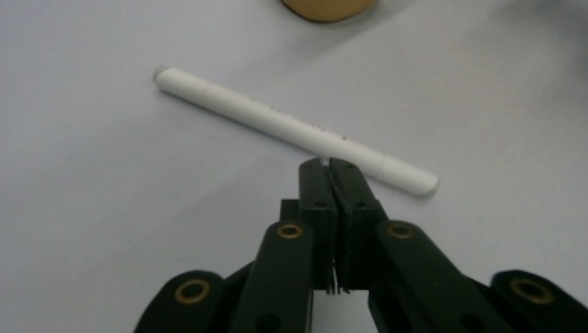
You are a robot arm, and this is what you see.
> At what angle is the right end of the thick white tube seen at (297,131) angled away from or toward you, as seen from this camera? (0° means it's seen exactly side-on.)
8° toward me
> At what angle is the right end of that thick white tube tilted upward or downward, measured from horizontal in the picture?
22° downward
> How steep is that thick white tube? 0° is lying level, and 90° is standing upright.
0°
